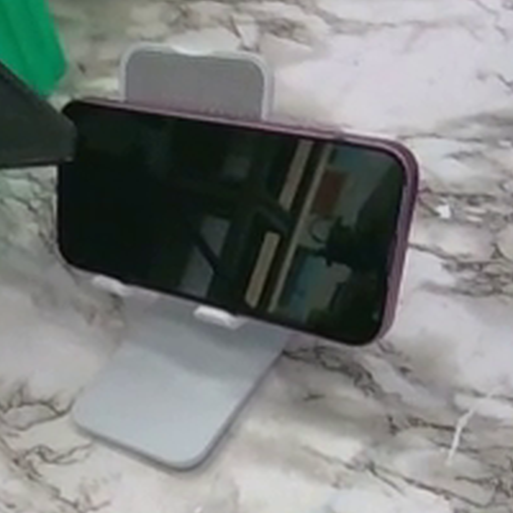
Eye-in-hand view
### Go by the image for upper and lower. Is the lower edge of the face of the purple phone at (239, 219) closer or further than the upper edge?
Further.

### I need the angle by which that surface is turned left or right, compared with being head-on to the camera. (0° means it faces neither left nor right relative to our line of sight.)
Left by 32 degrees.

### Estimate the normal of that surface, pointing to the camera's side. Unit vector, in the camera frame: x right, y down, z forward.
x=-0.50, y=0.27, z=-0.82

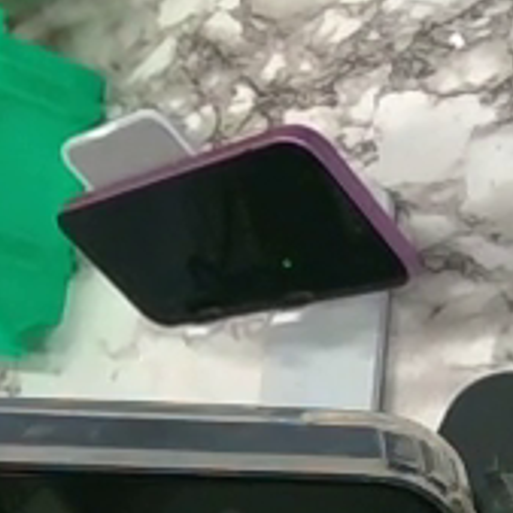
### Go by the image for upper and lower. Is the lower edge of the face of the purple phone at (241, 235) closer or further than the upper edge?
Further.

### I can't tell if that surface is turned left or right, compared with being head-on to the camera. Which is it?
Left.

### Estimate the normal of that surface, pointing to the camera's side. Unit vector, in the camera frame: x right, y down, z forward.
x=-0.41, y=0.73, z=-0.54

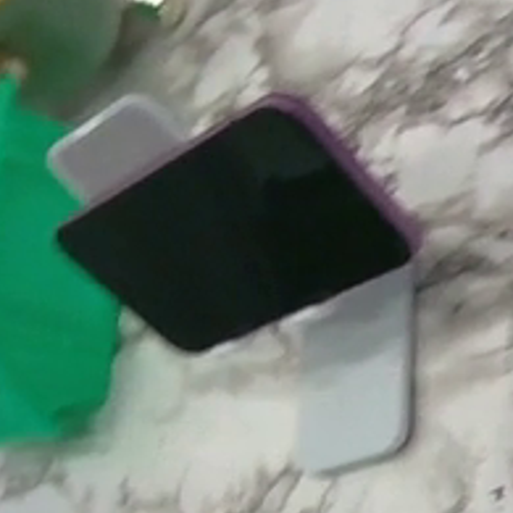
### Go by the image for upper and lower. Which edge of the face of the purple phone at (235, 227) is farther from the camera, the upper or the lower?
The lower edge.

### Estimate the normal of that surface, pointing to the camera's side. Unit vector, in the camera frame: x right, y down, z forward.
x=-0.44, y=0.65, z=-0.62

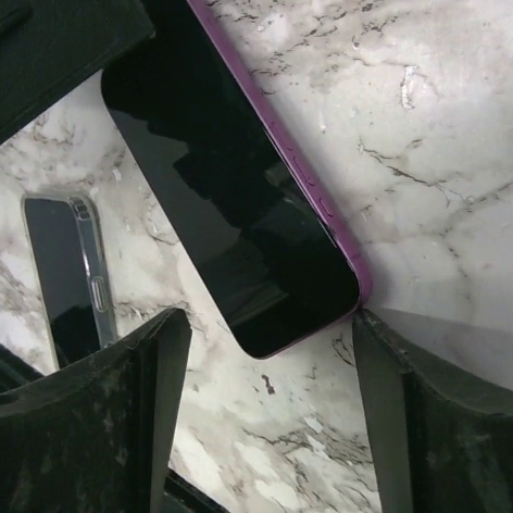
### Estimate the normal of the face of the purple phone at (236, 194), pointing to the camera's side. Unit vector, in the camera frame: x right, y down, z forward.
x=-0.62, y=0.21, z=-0.75

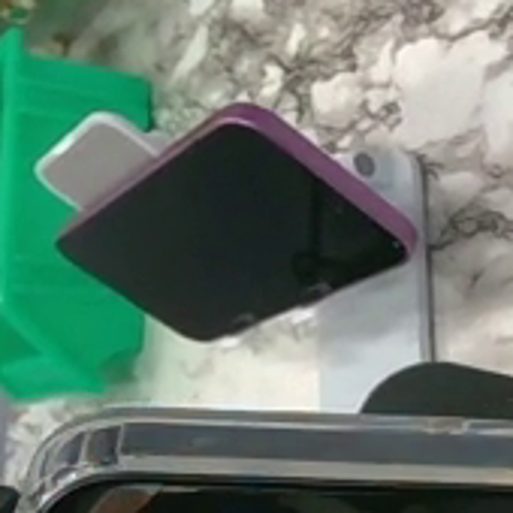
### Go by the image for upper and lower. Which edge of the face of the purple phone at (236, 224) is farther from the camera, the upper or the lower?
The lower edge.

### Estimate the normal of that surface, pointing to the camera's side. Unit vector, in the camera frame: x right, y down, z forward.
x=-0.37, y=0.80, z=-0.47

